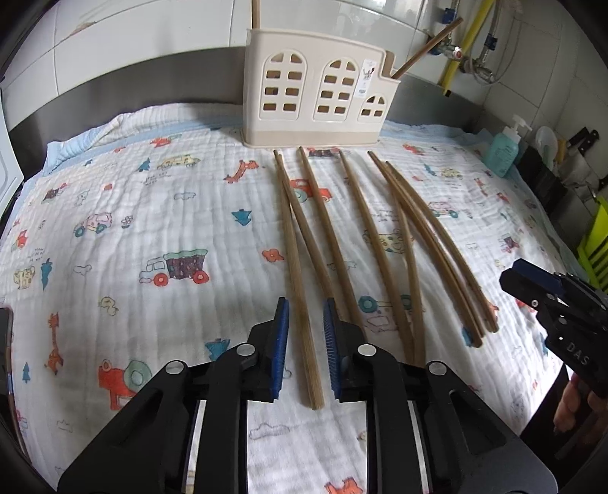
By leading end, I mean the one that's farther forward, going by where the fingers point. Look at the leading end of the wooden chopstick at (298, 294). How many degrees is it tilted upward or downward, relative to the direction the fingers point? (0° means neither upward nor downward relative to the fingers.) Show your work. Ends: upper (281, 177); lower (318, 409)
Axis, lower to upper (right, down, forward): (-0.15, -0.80, 0.58)
Fingers: (0.00, -0.27, 0.96)
Result: 39° upward
